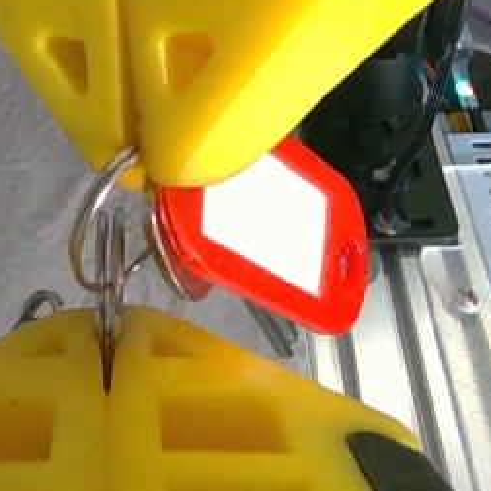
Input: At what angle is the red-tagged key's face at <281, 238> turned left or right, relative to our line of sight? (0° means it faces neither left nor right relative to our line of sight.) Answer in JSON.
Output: {"direction": "right", "degrees": 59}
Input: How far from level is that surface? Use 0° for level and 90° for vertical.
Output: 61 deg.
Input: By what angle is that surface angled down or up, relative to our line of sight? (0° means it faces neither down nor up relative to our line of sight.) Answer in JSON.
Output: {"direction": "up", "degrees": 4}
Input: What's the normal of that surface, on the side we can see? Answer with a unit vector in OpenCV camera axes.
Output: [0.84, -0.02, -0.55]
